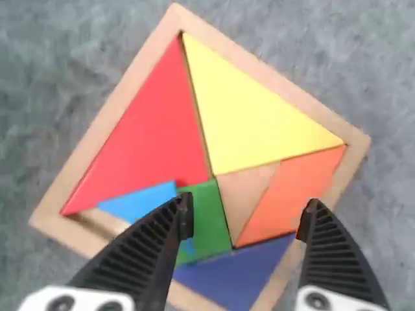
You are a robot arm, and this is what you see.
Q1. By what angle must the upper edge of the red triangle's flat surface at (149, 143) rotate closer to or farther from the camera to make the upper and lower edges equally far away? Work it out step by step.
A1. Normal (right, down, forward): (0.07, 0.01, -1.00)
Result: turn it closer to the camera by 2°

